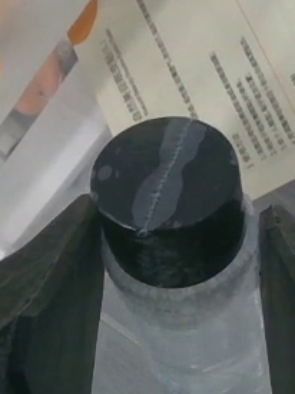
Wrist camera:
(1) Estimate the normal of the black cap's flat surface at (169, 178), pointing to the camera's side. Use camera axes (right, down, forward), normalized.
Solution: x=-0.21, y=-0.55, z=-0.81
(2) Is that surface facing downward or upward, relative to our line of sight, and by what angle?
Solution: Up by 36°.
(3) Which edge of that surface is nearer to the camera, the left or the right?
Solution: Right.
